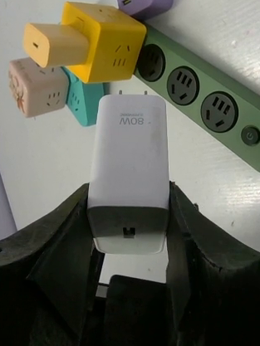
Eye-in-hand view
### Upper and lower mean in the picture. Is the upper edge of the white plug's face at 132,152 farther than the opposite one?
Yes

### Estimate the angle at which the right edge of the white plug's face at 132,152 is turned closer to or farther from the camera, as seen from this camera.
0 deg

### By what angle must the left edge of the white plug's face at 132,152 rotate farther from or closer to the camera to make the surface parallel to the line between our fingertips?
Turn it 2 deg farther from the camera

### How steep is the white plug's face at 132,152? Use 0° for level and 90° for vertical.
66 deg

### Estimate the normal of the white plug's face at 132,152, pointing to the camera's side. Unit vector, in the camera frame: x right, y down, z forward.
x=-0.01, y=-0.58, z=-0.81

